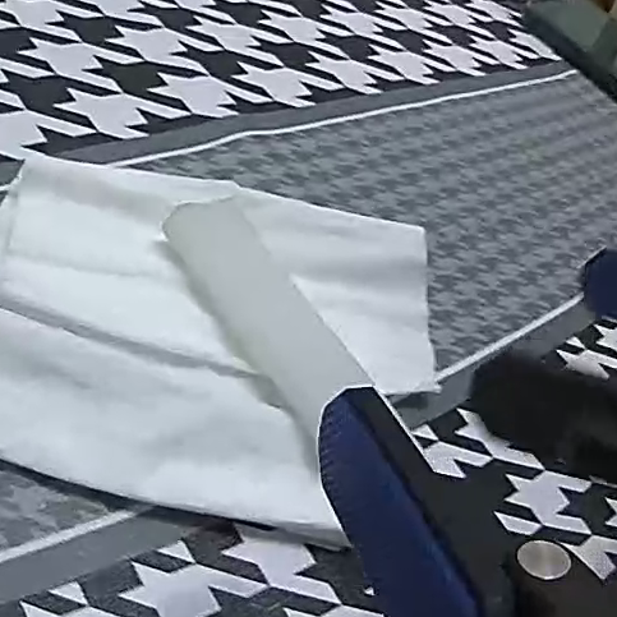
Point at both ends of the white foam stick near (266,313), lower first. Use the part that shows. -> (345,426) and (184,201)
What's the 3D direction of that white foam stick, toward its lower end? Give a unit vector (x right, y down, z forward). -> [0.57, 0.75, -0.33]
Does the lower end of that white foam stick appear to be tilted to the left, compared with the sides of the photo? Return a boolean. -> false
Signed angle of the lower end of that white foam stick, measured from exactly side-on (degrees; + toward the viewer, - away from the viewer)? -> 21
